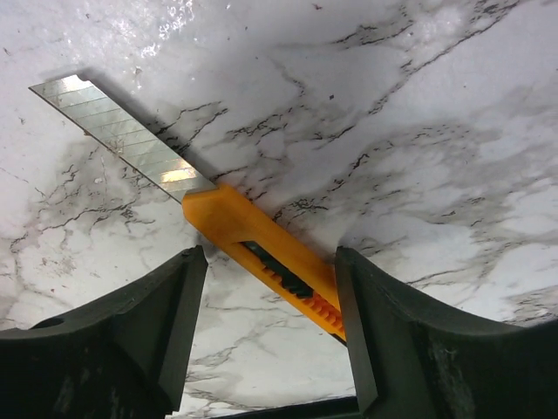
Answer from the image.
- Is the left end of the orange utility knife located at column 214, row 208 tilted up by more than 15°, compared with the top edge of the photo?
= Yes
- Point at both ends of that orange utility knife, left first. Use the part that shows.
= column 46, row 71 and column 356, row 324
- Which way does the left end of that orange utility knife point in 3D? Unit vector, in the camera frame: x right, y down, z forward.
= (-0.74, -0.63, -0.24)
